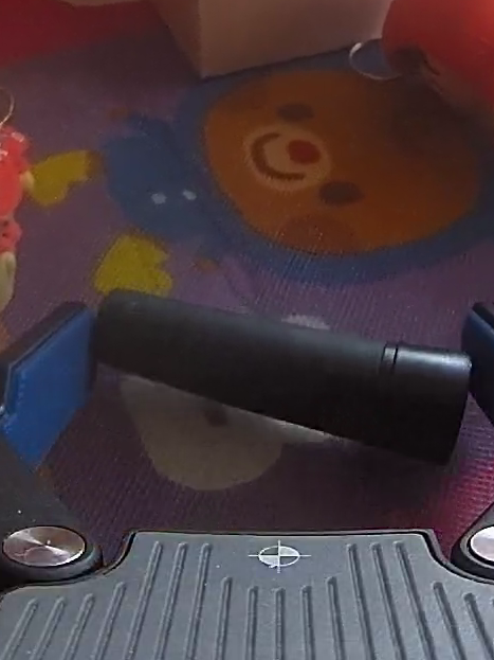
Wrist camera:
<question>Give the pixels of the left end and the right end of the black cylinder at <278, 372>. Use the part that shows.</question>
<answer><95, 319> and <463, 415></answer>
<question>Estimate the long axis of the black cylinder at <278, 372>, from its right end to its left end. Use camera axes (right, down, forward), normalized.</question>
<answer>x=-0.93, y=-0.24, z=0.29</answer>
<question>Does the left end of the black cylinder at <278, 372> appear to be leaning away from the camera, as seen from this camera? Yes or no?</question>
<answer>yes</answer>
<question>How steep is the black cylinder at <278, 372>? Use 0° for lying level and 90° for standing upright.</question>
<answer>3 deg</answer>
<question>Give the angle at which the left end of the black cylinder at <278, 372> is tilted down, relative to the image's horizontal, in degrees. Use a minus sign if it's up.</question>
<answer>-15</answer>
